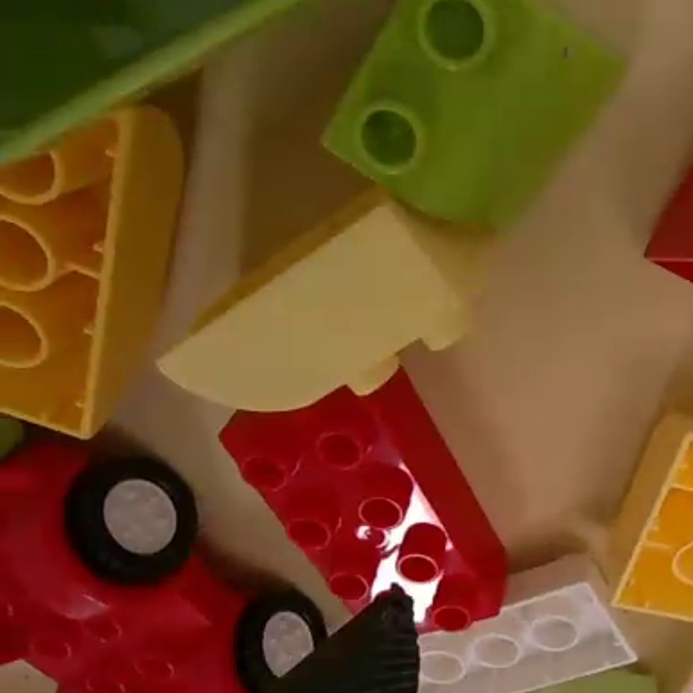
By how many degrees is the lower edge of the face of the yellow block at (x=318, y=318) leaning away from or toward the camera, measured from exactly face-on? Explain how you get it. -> Normal (right, down, forward): (-0.27, 0.52, -0.81)
Result: away from the camera by 31°
